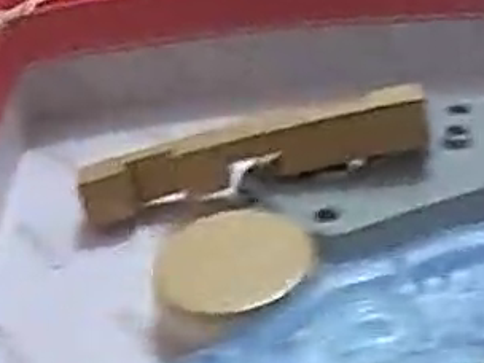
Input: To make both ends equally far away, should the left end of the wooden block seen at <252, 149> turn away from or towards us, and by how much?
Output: turn it towards us by 9°
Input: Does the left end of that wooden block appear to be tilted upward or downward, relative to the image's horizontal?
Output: down
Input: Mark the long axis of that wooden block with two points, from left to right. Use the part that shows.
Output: <79, 193> and <428, 116>
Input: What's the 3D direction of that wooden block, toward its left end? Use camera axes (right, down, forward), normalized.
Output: x=-0.97, y=0.20, z=0.16
